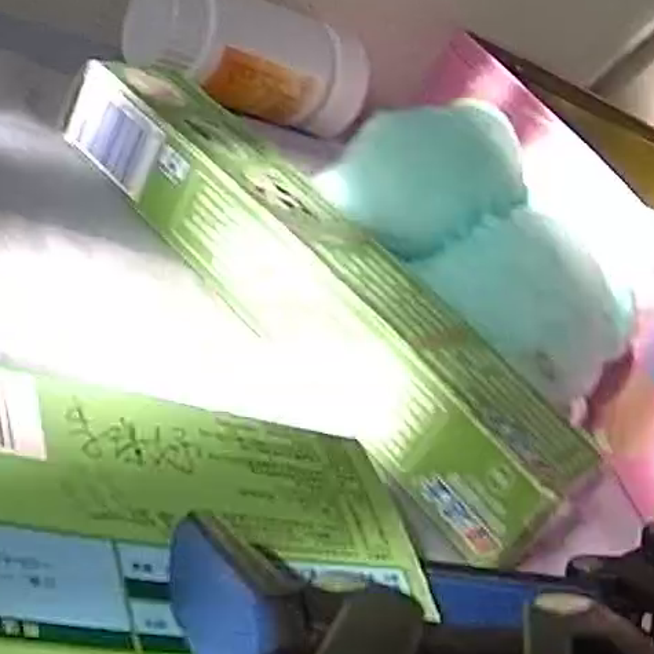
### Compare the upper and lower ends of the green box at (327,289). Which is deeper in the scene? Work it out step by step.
Ends: upper (96,57); lower (542,533)
Axis, lower to upper (right, down, forward): [-0.63, -0.67, 0.40]
Result: Upper.

